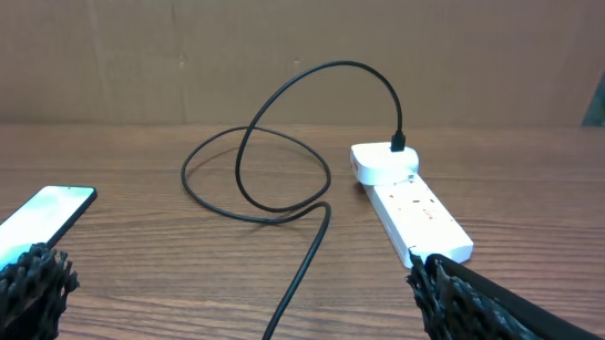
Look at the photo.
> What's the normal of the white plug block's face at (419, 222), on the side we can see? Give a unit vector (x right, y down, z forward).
x=-0.03, y=-0.84, z=-0.54
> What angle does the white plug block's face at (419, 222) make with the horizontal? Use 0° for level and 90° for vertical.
4°
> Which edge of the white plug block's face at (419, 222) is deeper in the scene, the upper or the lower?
upper
